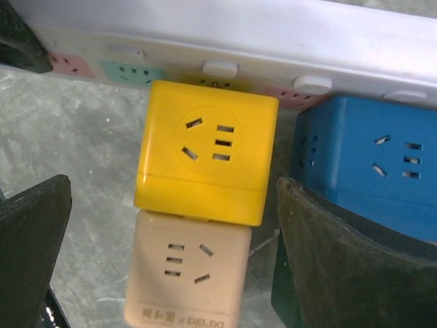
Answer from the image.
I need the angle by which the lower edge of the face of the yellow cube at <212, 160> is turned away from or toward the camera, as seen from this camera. 1° toward
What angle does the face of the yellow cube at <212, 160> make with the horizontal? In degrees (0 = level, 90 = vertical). 18°
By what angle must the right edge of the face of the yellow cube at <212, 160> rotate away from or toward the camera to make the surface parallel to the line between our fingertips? 0°
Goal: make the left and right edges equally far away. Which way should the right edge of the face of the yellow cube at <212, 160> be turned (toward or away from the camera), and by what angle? Turn it 4° toward the camera
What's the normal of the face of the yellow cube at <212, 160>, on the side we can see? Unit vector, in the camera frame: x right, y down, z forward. [0.09, 0.00, -1.00]
